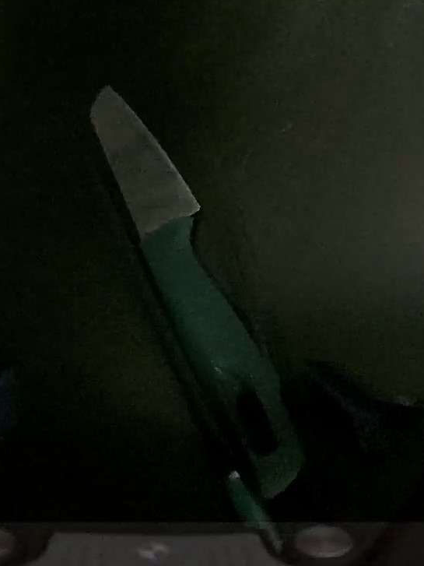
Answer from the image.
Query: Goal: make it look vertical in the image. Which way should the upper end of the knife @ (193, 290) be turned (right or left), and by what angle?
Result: turn it 24 deg right
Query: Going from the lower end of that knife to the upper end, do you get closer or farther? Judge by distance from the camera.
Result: farther
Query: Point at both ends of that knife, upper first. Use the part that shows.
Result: (102, 88) and (282, 492)
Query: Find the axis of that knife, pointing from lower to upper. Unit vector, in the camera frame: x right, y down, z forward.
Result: (-0.37, -0.78, 0.51)
